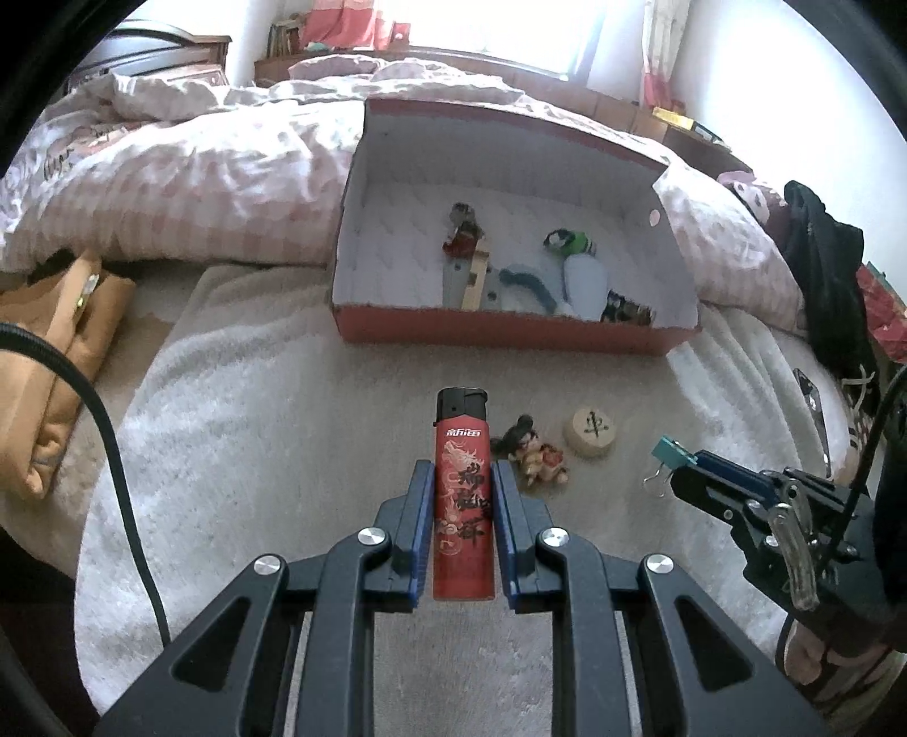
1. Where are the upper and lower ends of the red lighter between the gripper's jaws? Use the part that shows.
462,387 and 464,600
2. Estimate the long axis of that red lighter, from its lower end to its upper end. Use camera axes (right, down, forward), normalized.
[0.01, -0.81, 0.59]
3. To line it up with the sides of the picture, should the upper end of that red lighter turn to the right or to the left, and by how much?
Turn it to the right by 1 deg
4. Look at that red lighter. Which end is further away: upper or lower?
The upper end
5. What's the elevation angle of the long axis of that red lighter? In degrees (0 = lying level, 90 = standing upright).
6 deg
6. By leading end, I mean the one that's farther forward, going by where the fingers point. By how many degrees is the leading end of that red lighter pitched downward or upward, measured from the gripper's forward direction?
Upward by 40 deg
